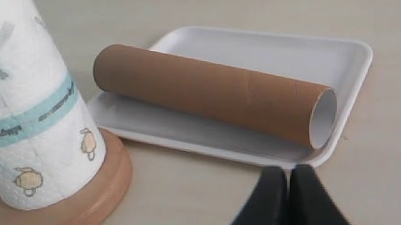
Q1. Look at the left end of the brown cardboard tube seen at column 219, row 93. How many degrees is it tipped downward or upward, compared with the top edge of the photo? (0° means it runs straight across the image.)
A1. Upward by 14 degrees

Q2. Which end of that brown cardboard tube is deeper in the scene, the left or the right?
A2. The left end

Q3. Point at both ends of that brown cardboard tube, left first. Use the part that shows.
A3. column 94, row 62 and column 334, row 122

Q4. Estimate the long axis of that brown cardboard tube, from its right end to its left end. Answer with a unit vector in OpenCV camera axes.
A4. [-0.77, -0.22, 0.60]

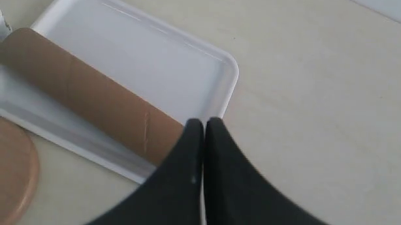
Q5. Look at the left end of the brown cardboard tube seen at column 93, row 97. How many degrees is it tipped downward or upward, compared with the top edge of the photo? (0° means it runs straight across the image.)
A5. Upward by 34 degrees

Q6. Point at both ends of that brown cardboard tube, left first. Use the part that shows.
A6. column 6, row 37 and column 170, row 149

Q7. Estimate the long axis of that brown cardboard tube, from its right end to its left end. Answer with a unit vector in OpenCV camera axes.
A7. [-0.84, -0.55, 0.02]

